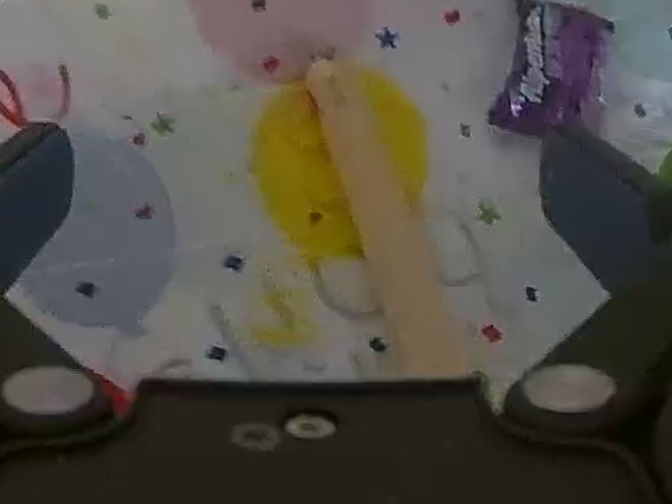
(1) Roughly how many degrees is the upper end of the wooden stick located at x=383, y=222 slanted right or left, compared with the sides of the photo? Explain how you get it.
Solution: Ends: upper x=326, y=57; lower x=441, y=386
Result: 19 deg left.
